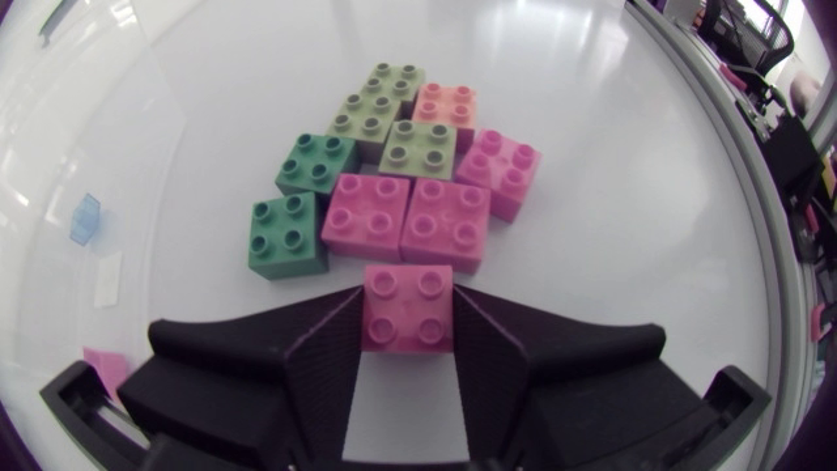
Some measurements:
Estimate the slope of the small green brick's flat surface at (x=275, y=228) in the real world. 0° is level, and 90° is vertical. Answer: 3°
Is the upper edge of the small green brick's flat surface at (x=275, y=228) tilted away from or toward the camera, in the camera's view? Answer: away
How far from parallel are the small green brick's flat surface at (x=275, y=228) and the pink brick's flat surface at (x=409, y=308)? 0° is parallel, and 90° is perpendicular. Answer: 7°
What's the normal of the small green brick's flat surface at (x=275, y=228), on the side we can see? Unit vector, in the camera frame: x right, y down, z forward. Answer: [-0.04, -0.35, -0.93]
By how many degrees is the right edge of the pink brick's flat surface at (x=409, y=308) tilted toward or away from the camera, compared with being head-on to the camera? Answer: 2° toward
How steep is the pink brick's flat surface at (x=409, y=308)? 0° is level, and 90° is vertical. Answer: 10°
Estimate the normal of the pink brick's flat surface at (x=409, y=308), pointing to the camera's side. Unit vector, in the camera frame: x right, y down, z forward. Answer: [-0.01, -0.24, -0.97]
